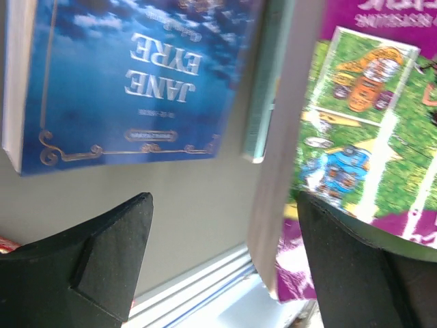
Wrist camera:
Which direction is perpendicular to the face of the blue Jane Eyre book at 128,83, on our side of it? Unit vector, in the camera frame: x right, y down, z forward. [0.74, 0.38, -0.55]
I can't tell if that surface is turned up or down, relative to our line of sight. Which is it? Down
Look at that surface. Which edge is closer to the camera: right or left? Left
